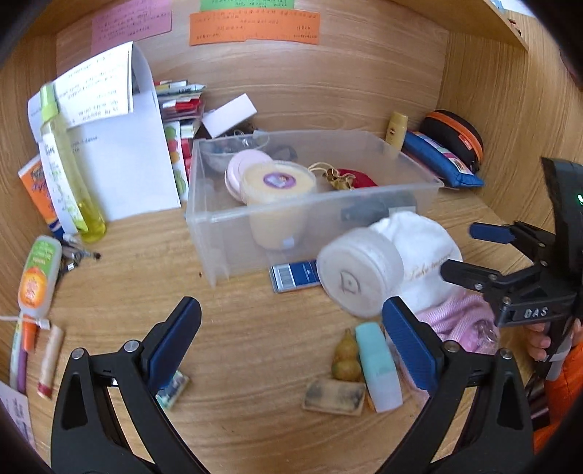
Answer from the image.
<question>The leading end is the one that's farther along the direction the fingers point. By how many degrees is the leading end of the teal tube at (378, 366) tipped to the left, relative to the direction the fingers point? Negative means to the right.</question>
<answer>6</answer>
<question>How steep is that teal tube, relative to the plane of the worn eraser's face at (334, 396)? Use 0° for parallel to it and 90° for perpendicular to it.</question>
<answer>3°</answer>
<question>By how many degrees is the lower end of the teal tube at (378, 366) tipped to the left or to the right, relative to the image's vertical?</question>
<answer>15° right</answer>
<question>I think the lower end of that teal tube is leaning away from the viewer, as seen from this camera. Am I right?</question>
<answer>no</answer>
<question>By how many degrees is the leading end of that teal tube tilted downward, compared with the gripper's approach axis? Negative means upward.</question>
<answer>-26</answer>
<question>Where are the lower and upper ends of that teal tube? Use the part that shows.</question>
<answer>(389, 410) and (366, 321)</answer>
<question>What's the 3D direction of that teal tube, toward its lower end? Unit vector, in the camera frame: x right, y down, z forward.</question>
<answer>[0.09, 0.67, -0.74]</answer>
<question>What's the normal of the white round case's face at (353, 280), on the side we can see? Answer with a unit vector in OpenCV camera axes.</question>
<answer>[-0.72, 0.41, -0.56]</answer>
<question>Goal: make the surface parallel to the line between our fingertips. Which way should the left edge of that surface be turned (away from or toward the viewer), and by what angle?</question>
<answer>turn it 46° toward the viewer</answer>
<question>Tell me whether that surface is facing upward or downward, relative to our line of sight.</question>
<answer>down</answer>
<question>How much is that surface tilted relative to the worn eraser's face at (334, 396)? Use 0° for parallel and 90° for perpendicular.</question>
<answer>84°</answer>
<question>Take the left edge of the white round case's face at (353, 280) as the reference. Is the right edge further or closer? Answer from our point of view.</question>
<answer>closer</answer>
